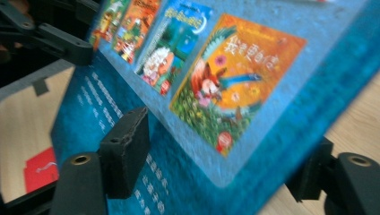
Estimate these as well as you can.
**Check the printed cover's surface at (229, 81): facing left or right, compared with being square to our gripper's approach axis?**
Left

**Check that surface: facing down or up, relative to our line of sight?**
Up

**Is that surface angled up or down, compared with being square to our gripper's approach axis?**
Up

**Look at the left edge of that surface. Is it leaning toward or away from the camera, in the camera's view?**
Away

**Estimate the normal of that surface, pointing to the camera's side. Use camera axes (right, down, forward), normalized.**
[-0.56, -0.20, -0.81]

